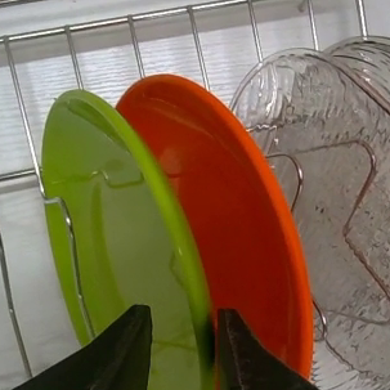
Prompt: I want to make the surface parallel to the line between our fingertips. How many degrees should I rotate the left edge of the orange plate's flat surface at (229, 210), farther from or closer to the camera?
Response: Turn it closer to the camera by 52°.

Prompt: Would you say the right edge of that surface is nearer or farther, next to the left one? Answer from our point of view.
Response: Nearer.

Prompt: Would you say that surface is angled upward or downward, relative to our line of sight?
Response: Down.

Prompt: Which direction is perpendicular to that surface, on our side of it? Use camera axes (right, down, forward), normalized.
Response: x=-0.80, y=0.17, z=-0.57

